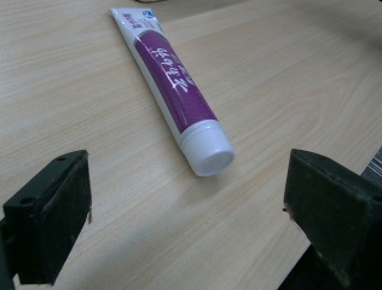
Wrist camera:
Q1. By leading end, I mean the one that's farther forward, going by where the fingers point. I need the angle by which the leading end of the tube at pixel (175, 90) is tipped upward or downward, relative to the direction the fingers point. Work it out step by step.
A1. Ends: upper (123, 0); lower (220, 171)
Axis, lower to upper (right, down, forward): (-0.39, -0.76, 0.52)
Fingers: (-0.08, -0.30, 0.95)
Result: 36° upward

